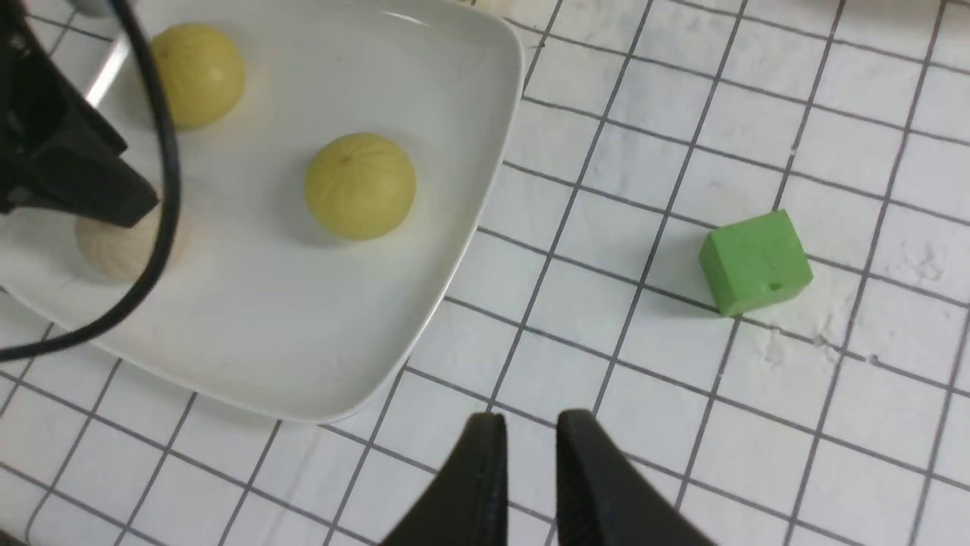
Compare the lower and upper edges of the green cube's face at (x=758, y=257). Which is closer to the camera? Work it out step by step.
Normal (right, down, forward): x=-0.16, y=-0.27, z=-0.95
Result: lower
